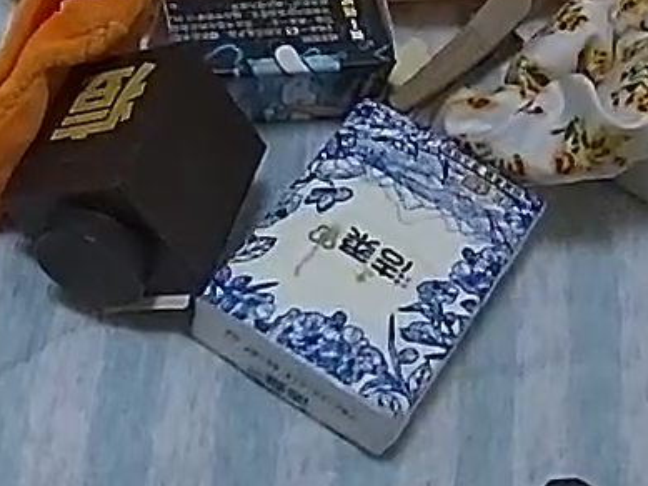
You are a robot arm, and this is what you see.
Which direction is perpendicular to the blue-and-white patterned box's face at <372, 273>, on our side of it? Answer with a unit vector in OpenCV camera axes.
x=0.15, y=-0.52, z=-0.84

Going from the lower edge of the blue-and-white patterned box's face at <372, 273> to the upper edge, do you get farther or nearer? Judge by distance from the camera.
farther

